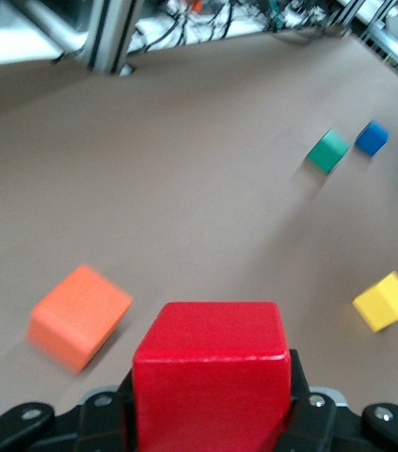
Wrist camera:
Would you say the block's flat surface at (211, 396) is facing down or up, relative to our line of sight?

down

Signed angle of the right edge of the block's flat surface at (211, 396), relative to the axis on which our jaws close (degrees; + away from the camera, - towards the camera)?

4

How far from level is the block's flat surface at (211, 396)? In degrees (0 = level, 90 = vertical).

51°

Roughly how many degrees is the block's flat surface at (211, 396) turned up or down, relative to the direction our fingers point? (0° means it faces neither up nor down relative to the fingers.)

down by 2°

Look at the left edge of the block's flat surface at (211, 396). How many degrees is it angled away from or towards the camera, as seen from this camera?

away by 1°

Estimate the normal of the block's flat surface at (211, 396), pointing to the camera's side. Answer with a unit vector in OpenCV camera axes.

(-0.06, 0.11, -0.99)

